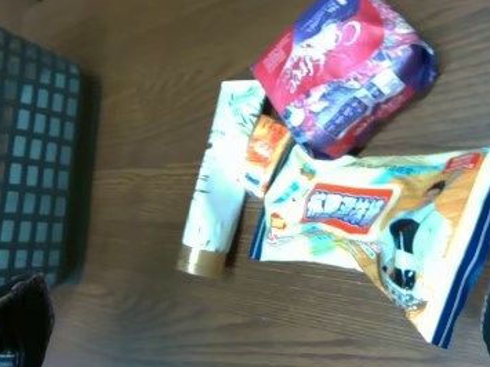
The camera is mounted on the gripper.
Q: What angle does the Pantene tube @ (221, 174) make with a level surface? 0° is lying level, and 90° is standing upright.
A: 3°
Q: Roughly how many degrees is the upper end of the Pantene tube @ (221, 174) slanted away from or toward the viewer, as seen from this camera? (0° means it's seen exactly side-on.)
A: Away by 4°
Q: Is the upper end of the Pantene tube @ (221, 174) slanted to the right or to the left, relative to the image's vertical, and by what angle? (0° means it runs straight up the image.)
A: Right by 12°
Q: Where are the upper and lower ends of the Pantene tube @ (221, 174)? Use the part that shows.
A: (242, 77) and (200, 275)
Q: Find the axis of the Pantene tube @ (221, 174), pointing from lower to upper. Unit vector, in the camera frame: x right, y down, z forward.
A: x=0.20, y=-0.98, z=0.06
